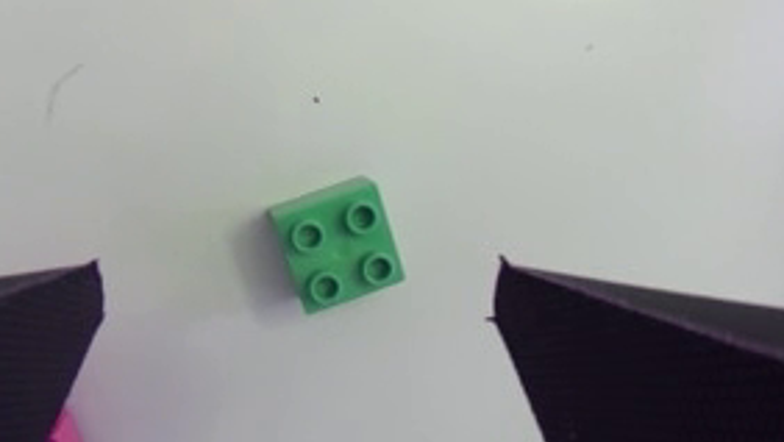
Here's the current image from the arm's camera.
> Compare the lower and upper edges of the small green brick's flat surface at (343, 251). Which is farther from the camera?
The lower edge
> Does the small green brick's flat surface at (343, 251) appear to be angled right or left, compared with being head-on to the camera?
Right
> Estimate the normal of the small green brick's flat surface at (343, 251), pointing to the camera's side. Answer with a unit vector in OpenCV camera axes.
[0.24, 0.16, -0.96]
